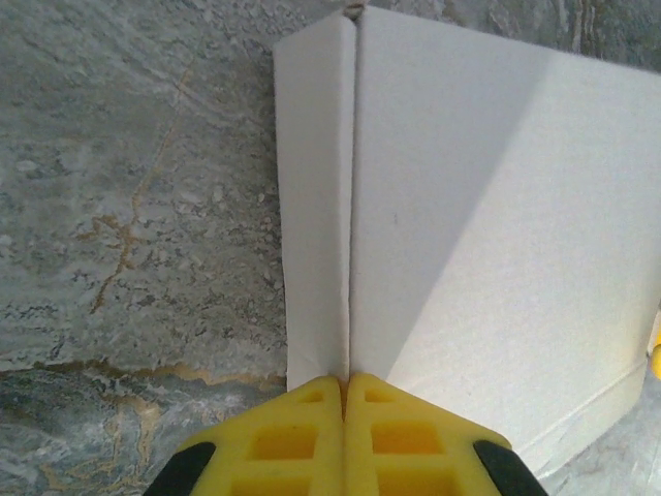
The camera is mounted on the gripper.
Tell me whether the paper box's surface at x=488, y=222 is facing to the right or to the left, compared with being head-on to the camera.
Right.
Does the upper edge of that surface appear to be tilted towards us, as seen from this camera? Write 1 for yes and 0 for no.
1
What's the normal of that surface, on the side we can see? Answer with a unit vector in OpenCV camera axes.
x=0.56, y=0.27, z=-0.78
